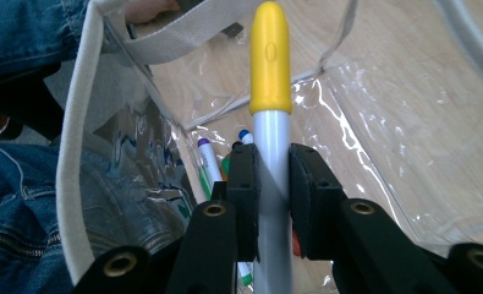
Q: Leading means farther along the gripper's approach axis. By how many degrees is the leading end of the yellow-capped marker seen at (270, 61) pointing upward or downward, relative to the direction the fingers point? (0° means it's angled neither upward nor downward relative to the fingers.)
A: up by 62 degrees
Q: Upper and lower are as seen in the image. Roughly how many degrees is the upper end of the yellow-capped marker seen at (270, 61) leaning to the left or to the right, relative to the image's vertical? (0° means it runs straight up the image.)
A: right by 1 degree
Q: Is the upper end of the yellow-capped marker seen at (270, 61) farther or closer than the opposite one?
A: farther
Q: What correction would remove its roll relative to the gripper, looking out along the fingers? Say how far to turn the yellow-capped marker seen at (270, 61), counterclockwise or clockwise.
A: turn it CCW by 1 degree
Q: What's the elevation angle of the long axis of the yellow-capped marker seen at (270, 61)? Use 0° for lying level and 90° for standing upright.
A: 7 degrees
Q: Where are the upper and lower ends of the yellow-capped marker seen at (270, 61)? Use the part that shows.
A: (271, 1) and (269, 114)
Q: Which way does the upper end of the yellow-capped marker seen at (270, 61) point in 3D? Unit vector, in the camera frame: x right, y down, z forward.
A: [0.03, -0.98, 0.17]
